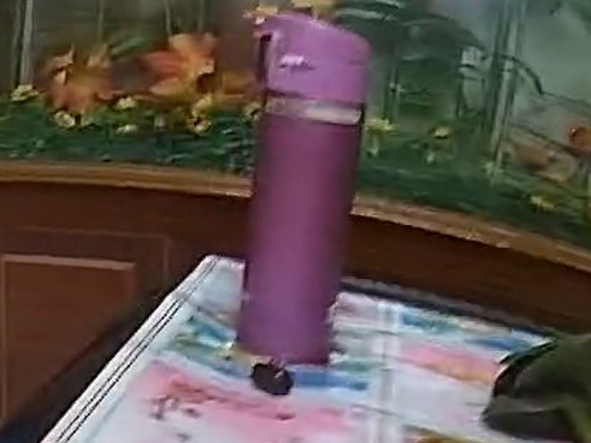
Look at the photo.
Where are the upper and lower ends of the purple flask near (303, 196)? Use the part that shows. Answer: (327, 15) and (277, 380)
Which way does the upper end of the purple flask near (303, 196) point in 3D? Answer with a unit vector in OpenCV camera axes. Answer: x=0.14, y=-0.97, z=-0.18
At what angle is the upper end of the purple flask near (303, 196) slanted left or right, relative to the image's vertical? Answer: 8 degrees right
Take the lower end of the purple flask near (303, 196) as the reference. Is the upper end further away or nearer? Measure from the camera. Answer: nearer
